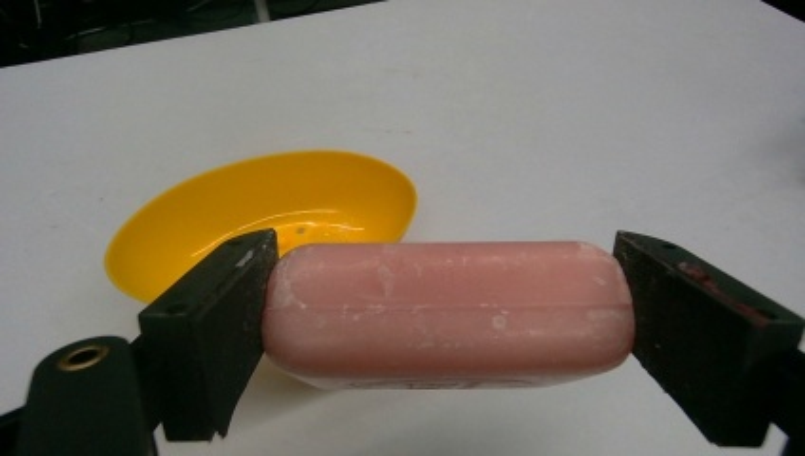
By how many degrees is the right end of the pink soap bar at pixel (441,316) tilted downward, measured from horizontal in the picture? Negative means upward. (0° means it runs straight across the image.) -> -1
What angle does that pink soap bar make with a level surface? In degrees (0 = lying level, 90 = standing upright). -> 3 degrees
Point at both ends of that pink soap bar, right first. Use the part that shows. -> (632,311) and (263,320)
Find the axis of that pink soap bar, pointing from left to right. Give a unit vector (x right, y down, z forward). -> x=1.00, y=-0.02, z=0.01
